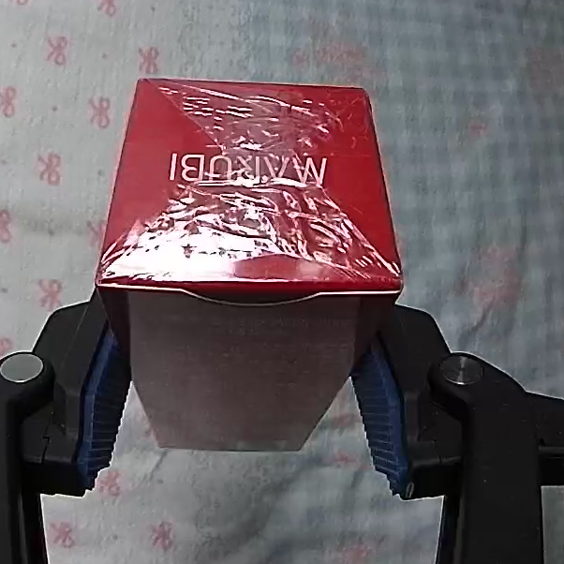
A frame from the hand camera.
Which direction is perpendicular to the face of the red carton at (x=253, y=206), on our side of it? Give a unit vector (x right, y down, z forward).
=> (0.08, -0.41, -0.91)
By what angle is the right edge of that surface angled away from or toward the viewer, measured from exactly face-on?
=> Away from the viewer by 3 degrees.
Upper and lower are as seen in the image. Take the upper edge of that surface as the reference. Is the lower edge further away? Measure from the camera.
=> Nope.
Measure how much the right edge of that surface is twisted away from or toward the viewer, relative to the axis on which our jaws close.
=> Away from the viewer by 1 degree.
